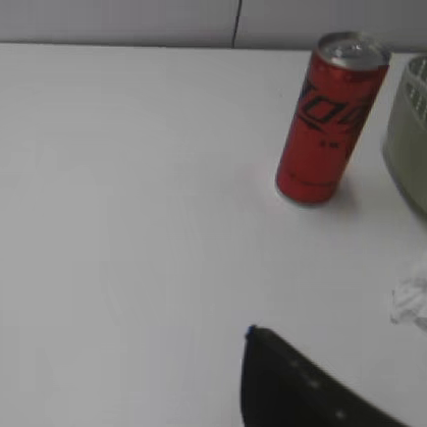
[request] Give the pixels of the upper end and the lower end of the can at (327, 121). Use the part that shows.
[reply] (360, 33) and (298, 202)
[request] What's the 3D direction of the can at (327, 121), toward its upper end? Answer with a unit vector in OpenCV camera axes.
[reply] [0.19, -0.82, -0.54]
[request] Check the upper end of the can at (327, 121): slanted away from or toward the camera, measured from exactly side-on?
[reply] Toward.
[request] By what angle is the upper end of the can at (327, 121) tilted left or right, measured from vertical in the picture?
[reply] 20 degrees right.
